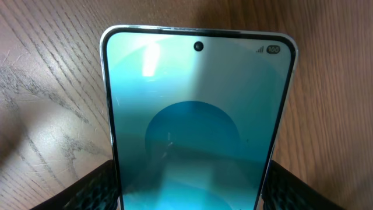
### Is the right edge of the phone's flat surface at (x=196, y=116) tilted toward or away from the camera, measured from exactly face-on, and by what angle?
0 degrees

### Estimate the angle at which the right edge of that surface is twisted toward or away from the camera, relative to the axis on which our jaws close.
2 degrees toward

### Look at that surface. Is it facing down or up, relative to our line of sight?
down

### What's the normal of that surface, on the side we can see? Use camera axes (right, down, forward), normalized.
[-0.05, 0.34, -0.94]

